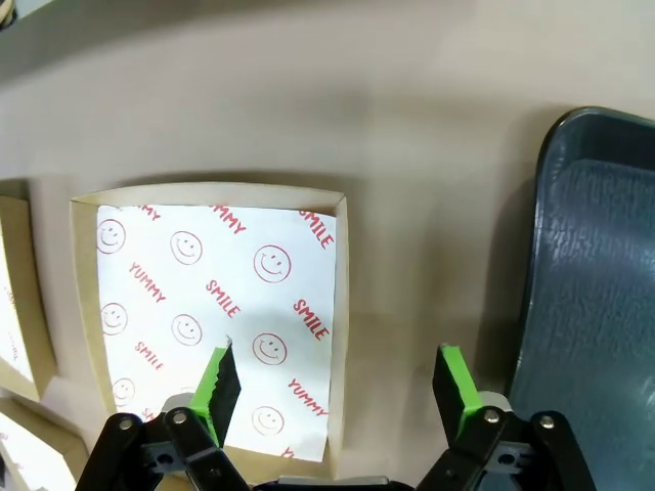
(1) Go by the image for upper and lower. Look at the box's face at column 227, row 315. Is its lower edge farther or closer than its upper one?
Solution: Farther.
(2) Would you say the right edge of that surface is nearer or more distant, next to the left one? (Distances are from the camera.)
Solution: Nearer.
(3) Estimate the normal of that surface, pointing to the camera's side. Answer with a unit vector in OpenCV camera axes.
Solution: x=-0.14, y=0.18, z=-0.97
